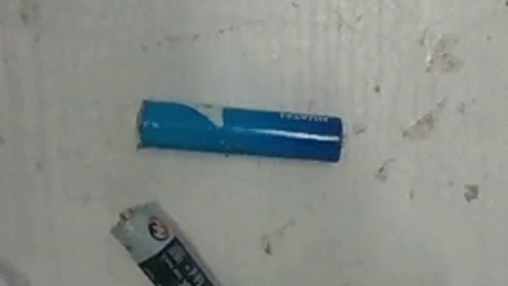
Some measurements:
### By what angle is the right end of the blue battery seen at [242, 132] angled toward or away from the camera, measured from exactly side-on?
Away from the camera by 2 deg

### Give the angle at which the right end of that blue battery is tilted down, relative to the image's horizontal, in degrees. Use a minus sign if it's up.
5

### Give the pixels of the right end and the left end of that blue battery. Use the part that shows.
[341, 140] and [138, 124]

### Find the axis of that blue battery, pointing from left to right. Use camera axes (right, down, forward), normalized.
[1.00, 0.07, 0.04]

